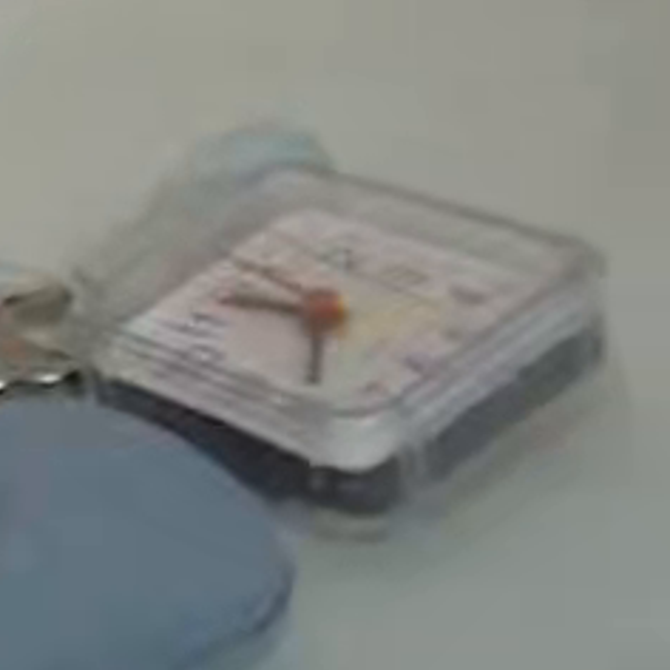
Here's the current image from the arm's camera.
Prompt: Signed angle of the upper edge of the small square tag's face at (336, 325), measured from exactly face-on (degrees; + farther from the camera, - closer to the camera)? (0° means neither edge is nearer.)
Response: 36

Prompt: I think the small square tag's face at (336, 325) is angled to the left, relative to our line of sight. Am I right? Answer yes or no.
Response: Yes.

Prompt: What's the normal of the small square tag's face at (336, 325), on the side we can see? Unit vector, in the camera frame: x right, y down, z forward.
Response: (-0.18, -0.58, -0.80)

